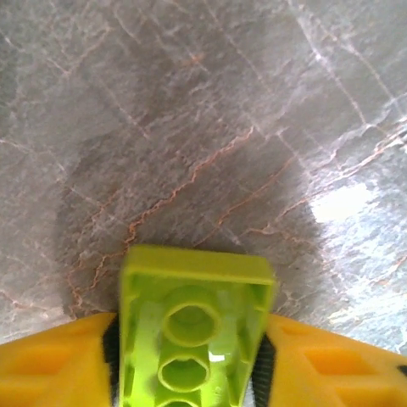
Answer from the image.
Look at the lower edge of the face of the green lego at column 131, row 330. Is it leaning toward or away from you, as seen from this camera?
Away
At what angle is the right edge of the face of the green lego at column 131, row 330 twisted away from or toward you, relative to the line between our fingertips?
0 degrees
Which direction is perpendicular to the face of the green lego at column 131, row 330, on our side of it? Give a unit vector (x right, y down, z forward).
(0.04, 0.35, -0.94)
